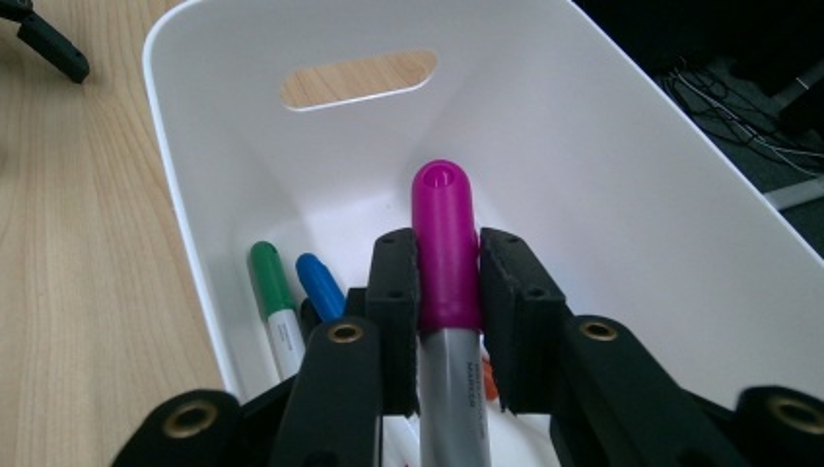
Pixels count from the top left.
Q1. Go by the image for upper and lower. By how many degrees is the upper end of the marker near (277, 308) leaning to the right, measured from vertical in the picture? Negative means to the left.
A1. -17

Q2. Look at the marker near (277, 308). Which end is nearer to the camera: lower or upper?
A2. Lower.

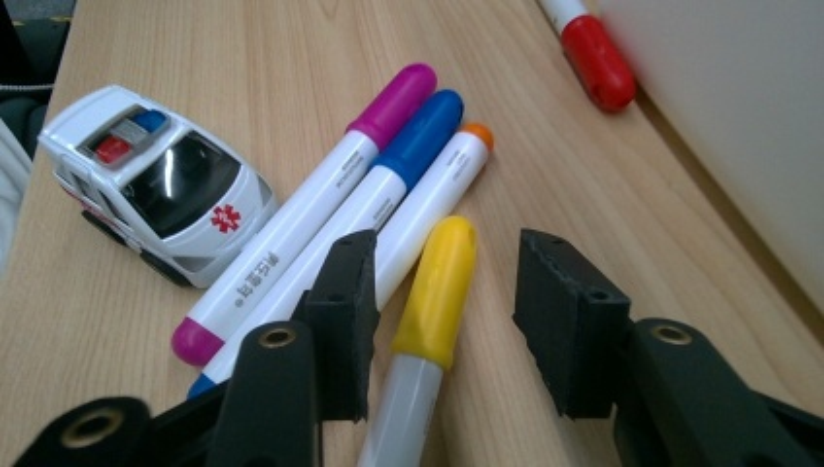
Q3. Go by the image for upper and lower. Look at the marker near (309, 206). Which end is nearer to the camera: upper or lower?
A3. Lower.

